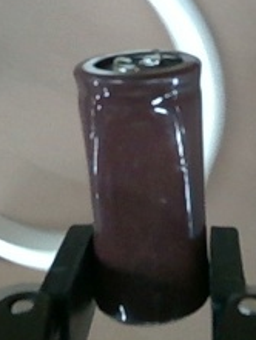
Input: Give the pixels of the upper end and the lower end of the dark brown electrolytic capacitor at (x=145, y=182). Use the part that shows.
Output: (x=140, y=51) and (x=150, y=323)
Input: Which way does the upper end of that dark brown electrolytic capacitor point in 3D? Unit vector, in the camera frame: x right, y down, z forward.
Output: (-0.05, -0.96, -0.27)
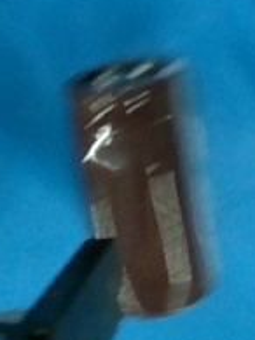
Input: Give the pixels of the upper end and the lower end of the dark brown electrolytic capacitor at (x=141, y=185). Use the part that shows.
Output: (x=111, y=64) and (x=174, y=311)
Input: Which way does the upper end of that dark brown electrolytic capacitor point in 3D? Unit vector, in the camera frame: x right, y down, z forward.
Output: (-0.26, -0.93, -0.26)
